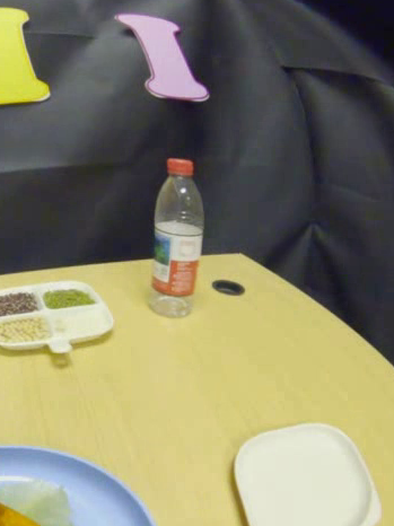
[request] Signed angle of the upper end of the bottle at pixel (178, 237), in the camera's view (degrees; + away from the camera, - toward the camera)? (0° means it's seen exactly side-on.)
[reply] -8
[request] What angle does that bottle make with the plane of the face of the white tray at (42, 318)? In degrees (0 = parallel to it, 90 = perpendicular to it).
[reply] 81°
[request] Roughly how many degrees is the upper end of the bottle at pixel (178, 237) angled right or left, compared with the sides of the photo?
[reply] 4° right
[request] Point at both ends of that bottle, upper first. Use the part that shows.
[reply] (179, 158) and (168, 316)
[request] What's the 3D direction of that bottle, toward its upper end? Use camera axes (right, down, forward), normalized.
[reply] (0.14, -0.97, -0.19)
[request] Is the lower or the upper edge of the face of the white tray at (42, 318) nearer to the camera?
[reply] The lower edge
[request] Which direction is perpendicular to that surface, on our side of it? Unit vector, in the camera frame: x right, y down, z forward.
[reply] (0.13, -0.93, -0.35)
